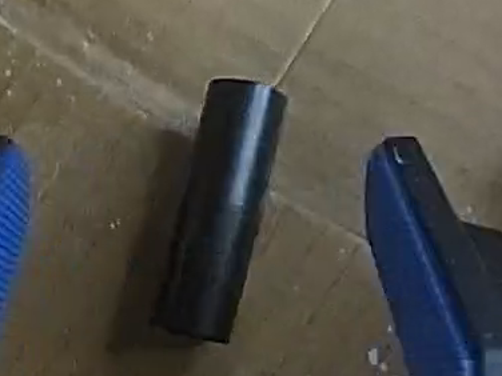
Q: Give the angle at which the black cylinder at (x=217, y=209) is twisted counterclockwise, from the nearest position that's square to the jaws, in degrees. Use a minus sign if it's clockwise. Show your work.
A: Ends: upper (x=246, y=80); lower (x=187, y=338)
Axis, lower to upper (right, down, forward): [0.21, -0.98, 0.05]
Fingers: [-0.06, -0.53, 0.85]
Result: -15
